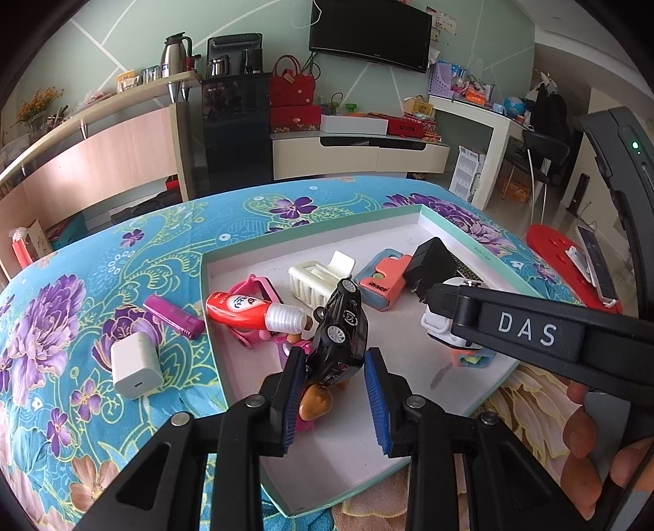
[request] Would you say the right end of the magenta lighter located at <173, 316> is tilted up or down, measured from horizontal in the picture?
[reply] Down
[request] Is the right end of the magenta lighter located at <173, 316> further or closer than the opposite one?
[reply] Closer
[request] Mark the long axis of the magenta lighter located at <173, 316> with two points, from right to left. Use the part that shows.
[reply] <202, 333> and <146, 298>
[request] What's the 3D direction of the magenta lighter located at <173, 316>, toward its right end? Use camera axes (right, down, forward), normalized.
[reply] [0.91, 0.26, -0.31]
